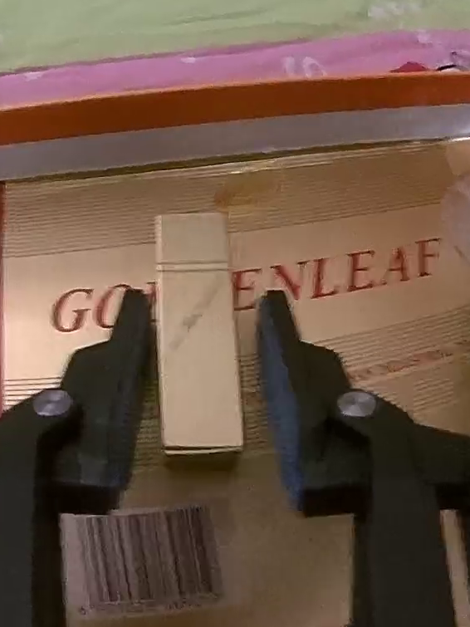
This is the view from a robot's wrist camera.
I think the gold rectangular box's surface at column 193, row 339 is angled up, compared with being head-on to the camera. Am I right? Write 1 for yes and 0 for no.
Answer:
1
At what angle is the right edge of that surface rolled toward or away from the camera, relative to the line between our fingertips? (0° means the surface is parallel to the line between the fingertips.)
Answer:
away by 3 degrees
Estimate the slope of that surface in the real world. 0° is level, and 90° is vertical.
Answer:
2 degrees
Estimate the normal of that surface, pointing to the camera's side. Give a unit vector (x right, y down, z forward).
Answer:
x=0.12, y=-0.33, z=-0.94
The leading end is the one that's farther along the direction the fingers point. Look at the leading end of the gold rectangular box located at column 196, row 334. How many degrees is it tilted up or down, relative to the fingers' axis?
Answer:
up by 40 degrees
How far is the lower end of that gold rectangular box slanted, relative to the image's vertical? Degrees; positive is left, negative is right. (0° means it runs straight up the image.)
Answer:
0
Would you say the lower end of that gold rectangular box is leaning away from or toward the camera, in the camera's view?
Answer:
toward
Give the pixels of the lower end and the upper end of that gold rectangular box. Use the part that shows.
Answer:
column 197, row 455 and column 195, row 212
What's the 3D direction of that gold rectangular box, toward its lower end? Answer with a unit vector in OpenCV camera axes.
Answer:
x=0.04, y=0.94, z=-0.33
